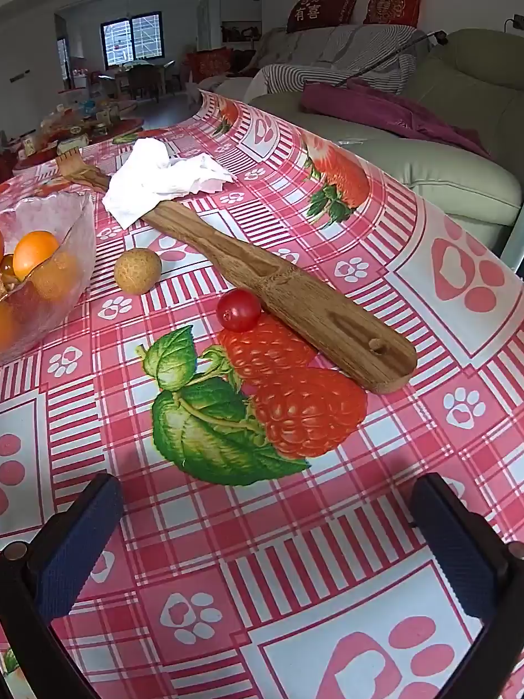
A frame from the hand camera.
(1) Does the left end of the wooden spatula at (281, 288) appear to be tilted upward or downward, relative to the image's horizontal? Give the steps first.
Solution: Ends: left (149, 205); right (407, 380)
Result: upward
